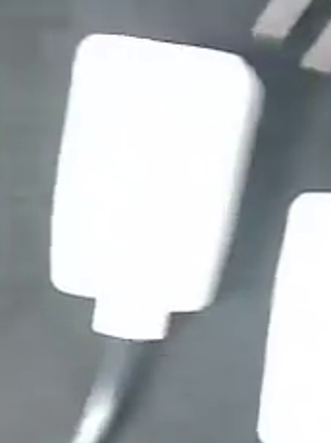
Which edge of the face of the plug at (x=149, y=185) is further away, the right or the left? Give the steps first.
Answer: Normal (right, down, forward): [-0.25, 0.03, -0.97]
Result: left
